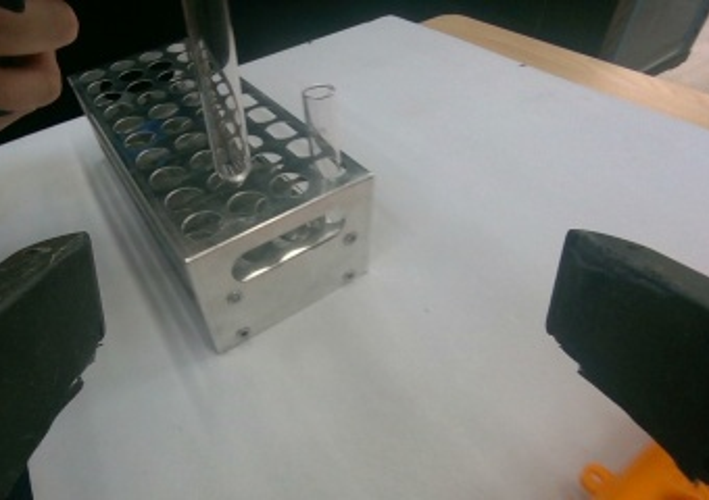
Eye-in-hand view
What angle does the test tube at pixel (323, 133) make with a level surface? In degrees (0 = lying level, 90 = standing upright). 85 deg.
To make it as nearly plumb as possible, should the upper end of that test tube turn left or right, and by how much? Turn it right by 5 deg.
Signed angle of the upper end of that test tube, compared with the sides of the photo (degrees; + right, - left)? -8
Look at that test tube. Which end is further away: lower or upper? The lower end.
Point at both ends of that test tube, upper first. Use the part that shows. (316, 84) and (330, 180)
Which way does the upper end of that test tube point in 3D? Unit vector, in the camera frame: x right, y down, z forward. (-0.08, -0.71, -0.70)
